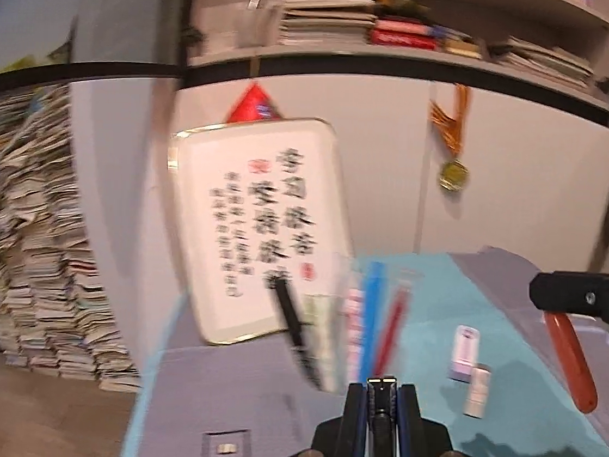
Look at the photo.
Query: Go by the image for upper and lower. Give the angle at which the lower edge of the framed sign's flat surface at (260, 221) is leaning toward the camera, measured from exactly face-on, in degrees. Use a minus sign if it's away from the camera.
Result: 8
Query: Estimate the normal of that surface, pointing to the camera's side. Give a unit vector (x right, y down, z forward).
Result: (0.24, -0.11, -0.96)
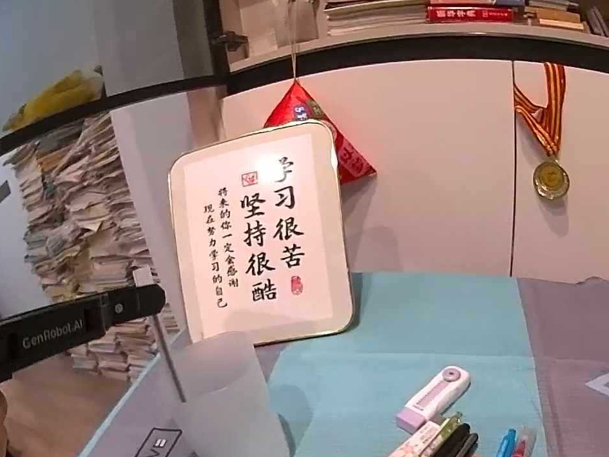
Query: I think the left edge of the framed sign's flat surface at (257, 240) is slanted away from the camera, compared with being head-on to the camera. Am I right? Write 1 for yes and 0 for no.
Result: 1
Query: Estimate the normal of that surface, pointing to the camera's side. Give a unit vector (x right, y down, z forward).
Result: (-0.17, -0.13, -0.98)
